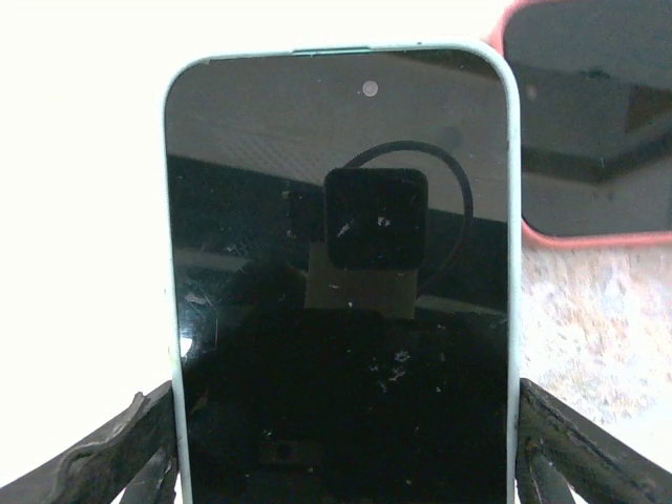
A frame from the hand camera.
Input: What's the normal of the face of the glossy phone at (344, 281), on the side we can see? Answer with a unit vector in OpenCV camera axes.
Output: [-0.06, 0.07, -1.00]
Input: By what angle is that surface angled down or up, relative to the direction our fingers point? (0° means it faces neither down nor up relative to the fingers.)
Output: 22 deg up
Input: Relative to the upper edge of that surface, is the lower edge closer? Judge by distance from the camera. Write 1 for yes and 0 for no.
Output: 0
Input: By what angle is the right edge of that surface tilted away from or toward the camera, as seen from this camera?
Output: 2 deg toward
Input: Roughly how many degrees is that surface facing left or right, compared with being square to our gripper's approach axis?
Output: 2 deg left
